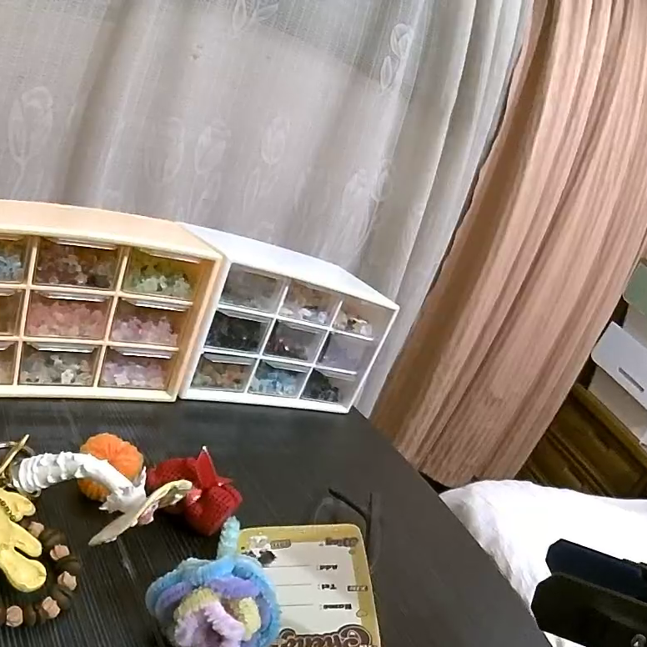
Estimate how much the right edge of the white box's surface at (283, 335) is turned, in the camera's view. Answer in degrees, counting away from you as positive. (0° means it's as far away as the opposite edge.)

34

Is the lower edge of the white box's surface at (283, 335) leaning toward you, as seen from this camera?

No.

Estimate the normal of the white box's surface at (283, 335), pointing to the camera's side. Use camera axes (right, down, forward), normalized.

[0.55, 0.43, -0.71]

